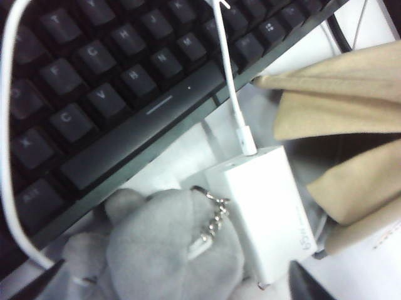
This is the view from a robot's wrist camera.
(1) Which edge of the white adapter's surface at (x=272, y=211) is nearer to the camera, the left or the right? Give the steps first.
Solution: Normal (right, down, forward): x=0.37, y=-0.08, z=-0.92
Result: Left
